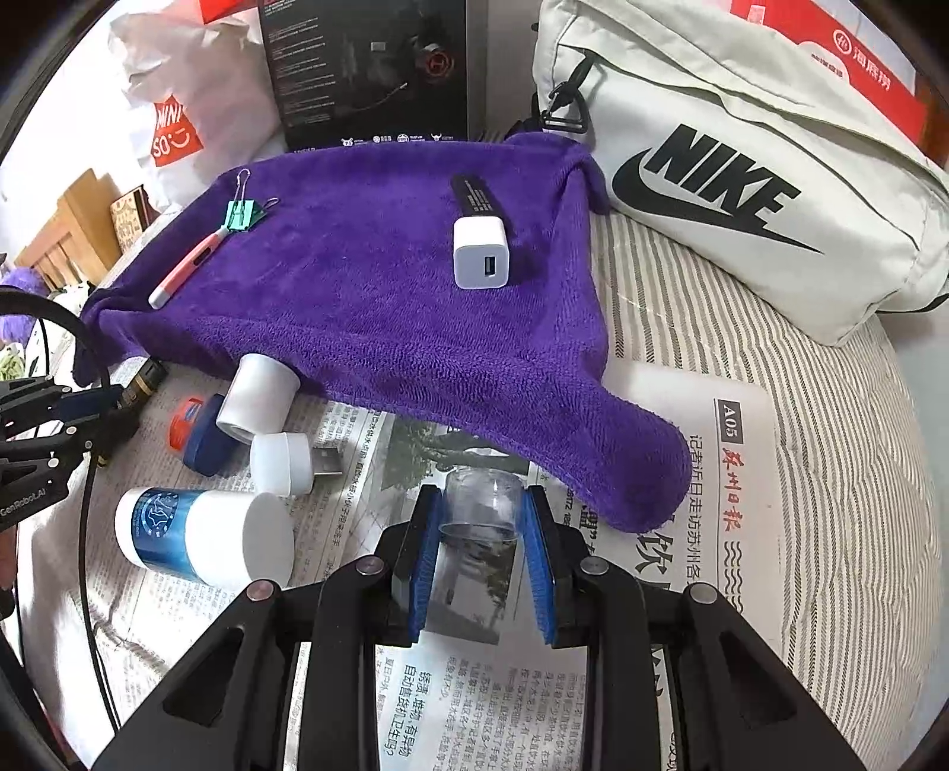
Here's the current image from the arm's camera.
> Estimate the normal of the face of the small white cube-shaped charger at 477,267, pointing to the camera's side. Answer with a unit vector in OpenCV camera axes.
(0.04, 0.80, -0.60)
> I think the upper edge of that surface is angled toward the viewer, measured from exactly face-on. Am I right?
yep
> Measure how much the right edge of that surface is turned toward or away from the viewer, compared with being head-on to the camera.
away from the viewer by 3 degrees
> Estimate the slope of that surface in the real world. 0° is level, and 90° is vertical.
85 degrees
